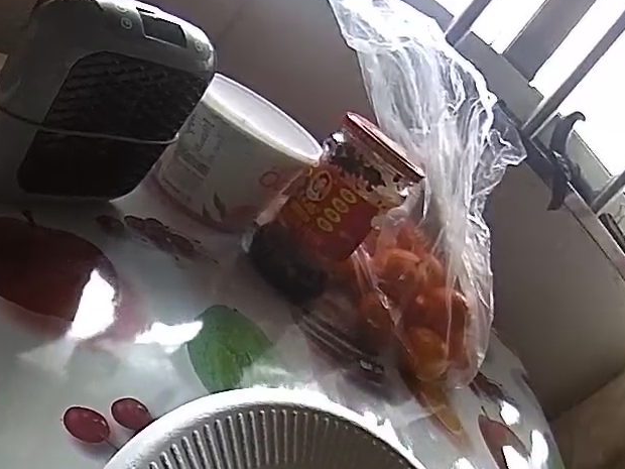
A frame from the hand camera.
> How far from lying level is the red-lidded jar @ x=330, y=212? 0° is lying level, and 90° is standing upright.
88 degrees.
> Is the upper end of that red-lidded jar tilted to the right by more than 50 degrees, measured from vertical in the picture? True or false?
False.
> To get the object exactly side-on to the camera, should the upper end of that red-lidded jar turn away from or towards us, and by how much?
Turn it away from us by 15 degrees.
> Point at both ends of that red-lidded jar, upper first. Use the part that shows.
x=388, y=139 and x=272, y=287
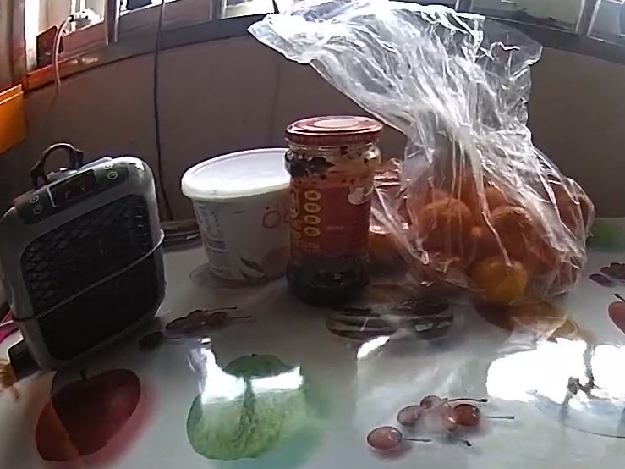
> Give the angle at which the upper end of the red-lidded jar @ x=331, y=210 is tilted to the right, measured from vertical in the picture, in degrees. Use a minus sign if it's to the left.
4
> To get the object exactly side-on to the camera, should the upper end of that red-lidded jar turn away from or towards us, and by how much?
Turn it away from us by 22 degrees.
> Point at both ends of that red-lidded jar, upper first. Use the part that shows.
x=339, y=115 and x=327, y=306
